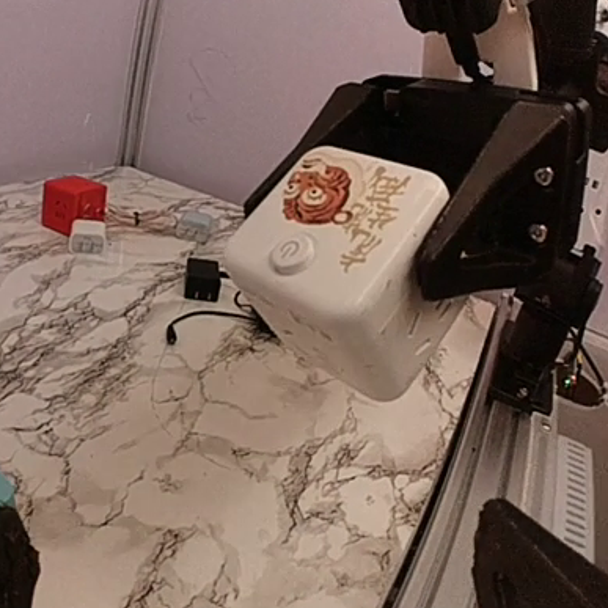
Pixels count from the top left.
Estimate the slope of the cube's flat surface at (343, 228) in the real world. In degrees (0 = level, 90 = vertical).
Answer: 46°
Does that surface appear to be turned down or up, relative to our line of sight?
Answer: up
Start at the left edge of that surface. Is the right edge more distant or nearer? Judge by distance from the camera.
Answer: nearer
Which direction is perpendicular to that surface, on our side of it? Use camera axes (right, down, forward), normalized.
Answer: x=-0.36, y=-0.50, z=-0.79
